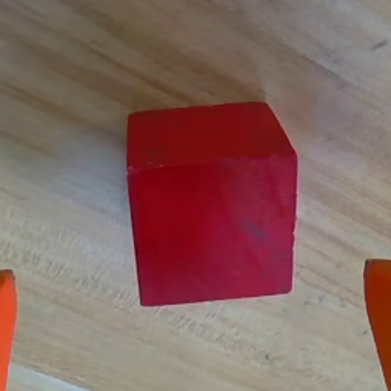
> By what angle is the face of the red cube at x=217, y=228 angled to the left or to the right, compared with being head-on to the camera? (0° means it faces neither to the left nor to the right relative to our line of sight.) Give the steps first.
Normal (right, down, forward): x=0.12, y=0.41, z=-0.91
Result: To the right by 10 degrees
